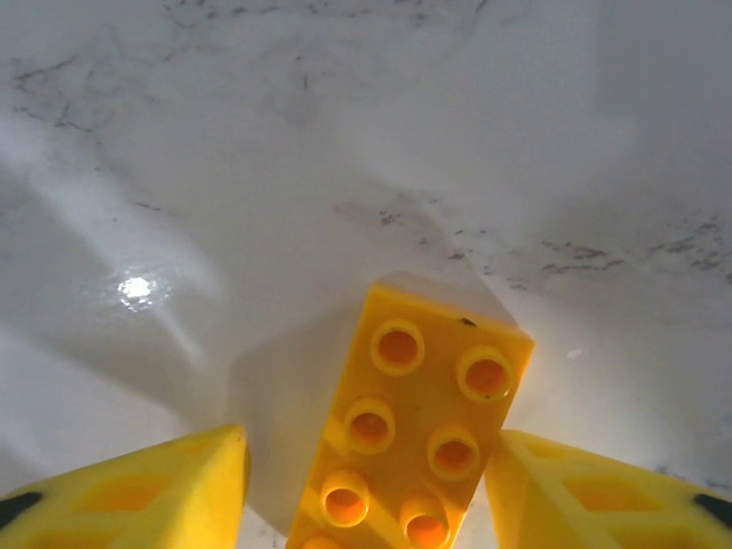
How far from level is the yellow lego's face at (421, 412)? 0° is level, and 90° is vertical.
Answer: 5°.
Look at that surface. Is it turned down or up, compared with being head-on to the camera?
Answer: Down.
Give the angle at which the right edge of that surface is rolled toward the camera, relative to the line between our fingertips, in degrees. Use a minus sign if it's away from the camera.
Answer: 7
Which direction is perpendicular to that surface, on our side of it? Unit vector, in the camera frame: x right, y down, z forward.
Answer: x=-0.13, y=0.13, z=-0.98
